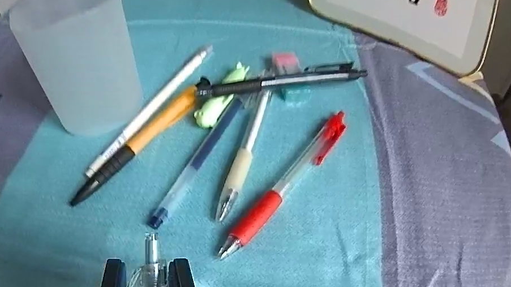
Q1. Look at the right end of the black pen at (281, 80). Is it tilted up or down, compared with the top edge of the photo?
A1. up

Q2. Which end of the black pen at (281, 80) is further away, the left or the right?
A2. right

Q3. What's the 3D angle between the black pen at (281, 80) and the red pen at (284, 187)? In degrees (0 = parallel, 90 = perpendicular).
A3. 34°

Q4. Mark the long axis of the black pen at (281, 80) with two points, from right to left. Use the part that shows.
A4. (366, 69) and (196, 95)

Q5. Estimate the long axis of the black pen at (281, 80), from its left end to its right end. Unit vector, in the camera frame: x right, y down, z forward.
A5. x=0.94, y=-0.20, z=0.28

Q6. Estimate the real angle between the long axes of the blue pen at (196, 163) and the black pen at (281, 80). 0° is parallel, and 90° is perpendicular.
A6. 48°

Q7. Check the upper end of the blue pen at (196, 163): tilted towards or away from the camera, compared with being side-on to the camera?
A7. away

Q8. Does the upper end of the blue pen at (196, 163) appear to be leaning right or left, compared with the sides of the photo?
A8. right

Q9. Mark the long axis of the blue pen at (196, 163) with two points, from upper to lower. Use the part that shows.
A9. (238, 98) and (153, 228)

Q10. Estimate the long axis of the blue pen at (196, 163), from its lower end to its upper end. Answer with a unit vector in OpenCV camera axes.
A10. x=0.40, y=-0.71, z=0.59

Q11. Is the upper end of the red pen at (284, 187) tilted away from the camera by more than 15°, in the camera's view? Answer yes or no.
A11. yes

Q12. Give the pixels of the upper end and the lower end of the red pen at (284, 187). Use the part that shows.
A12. (345, 114) and (218, 257)

